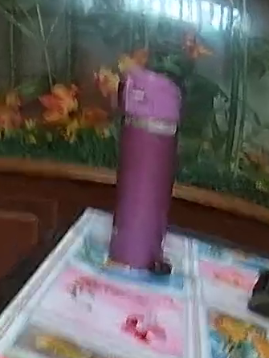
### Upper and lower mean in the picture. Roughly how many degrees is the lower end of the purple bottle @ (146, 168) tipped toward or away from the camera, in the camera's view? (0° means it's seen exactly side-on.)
8° away from the camera

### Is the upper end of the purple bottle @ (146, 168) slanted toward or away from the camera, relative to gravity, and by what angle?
2° toward the camera

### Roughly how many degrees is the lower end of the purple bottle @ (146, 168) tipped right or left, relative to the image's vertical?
5° left

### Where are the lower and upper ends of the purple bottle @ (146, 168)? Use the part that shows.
(134, 268) and (153, 70)

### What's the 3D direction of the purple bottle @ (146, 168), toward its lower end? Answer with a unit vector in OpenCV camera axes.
x=-0.14, y=0.98, z=0.15

